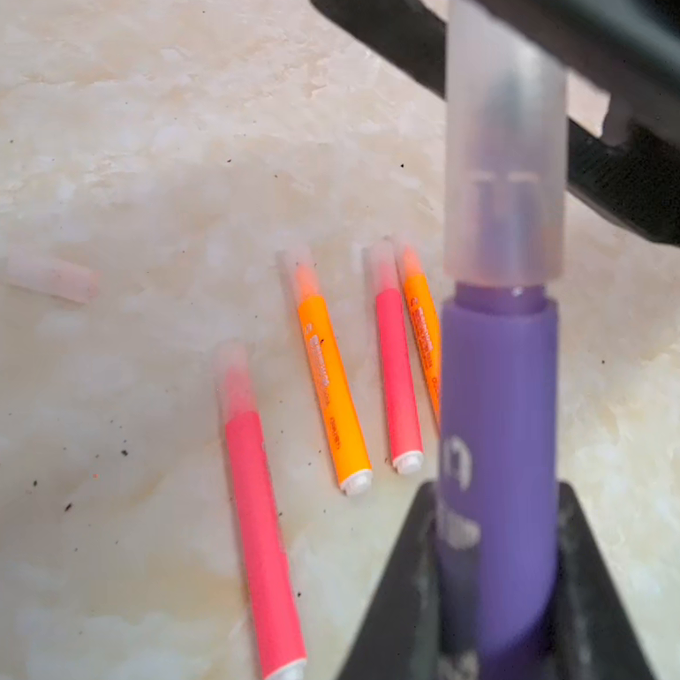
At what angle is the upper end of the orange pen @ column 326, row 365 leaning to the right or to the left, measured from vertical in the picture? 14° to the left
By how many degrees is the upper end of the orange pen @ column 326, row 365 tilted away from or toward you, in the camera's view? 29° away from me
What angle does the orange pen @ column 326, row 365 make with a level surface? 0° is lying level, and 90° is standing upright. 1°
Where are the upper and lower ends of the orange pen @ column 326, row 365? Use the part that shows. column 296, row 246 and column 358, row 493
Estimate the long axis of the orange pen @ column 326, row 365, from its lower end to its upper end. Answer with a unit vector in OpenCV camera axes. (-0.27, -0.83, 0.50)
